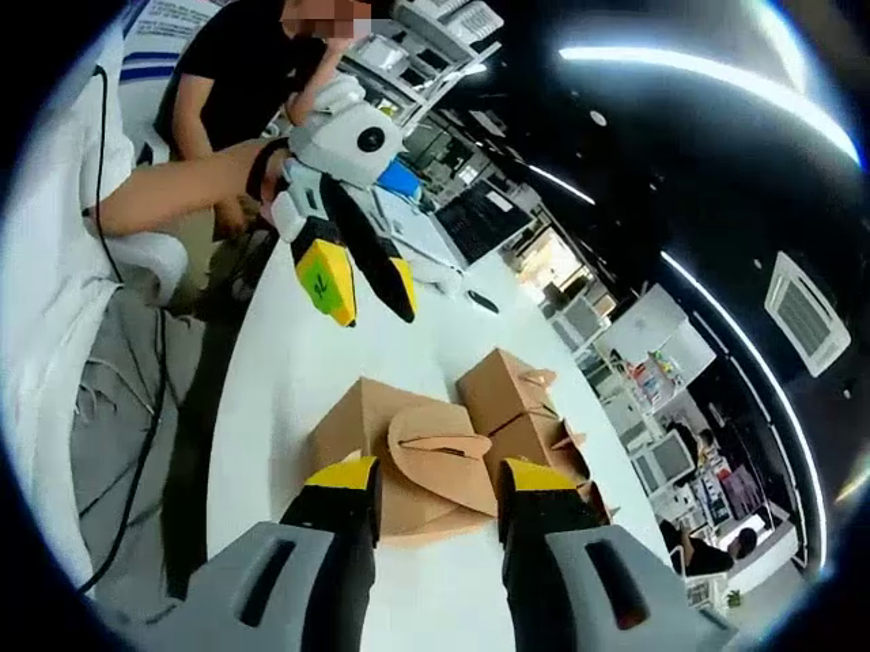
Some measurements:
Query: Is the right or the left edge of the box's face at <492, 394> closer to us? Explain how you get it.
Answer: Normal (right, down, forward): x=-0.72, y=-0.38, z=-0.58
Result: right
